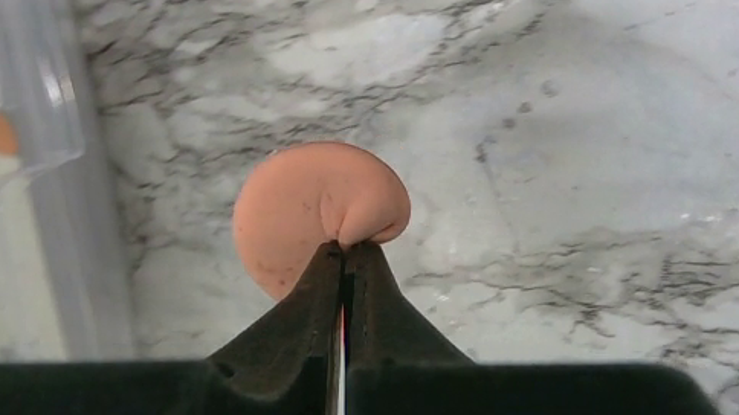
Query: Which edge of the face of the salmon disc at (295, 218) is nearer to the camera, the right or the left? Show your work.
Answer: Normal (right, down, forward): x=-0.15, y=0.35, z=-0.92
Result: the right edge
